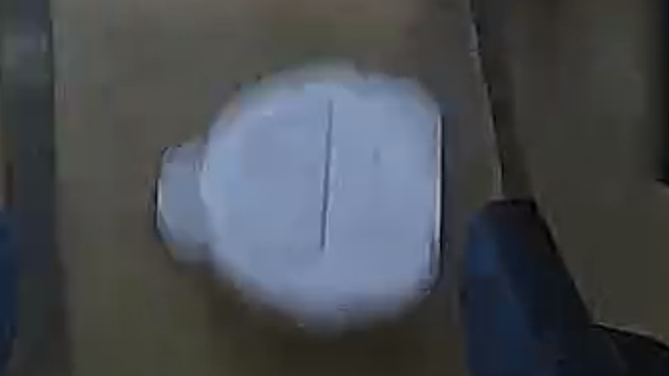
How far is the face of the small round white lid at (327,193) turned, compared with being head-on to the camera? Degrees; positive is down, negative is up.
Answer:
-15
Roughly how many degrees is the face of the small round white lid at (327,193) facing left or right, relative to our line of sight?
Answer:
14° right
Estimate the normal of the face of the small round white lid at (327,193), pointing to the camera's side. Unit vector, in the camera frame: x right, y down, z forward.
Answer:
[0.24, -0.26, -0.94]
